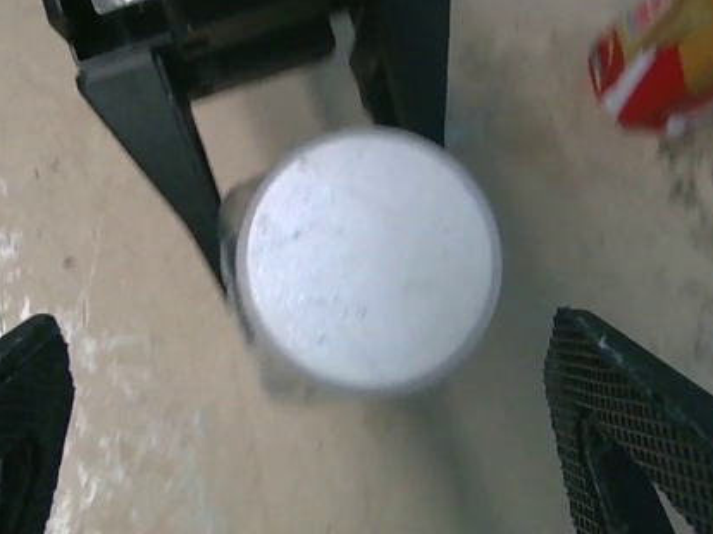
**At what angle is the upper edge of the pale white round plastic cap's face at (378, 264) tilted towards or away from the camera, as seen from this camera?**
away by 1 degree

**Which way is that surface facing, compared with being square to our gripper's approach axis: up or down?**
up

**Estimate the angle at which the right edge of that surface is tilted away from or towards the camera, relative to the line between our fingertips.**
away by 1 degree

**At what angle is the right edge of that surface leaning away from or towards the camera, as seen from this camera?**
away by 7 degrees

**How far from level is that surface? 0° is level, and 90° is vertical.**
15 degrees

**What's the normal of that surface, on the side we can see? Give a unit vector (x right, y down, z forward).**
(0.09, -0.01, -1.00)

